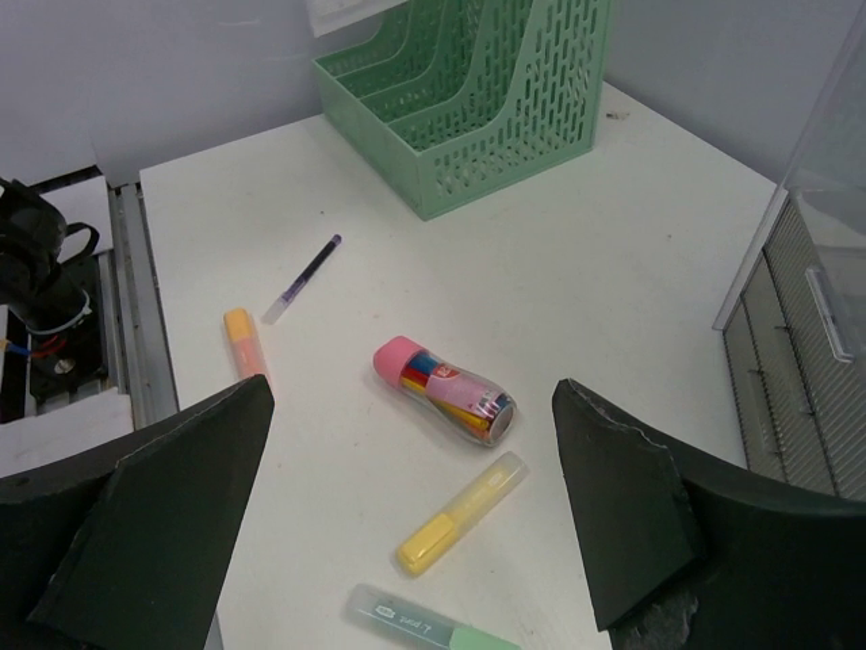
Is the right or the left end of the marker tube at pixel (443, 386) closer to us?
Right
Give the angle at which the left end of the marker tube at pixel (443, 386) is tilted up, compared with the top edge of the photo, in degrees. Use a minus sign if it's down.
32
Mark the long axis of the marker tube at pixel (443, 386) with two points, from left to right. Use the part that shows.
(379, 346) and (509, 426)
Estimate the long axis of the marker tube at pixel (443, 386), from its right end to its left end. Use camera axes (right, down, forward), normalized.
x=-0.74, y=-0.40, z=0.53
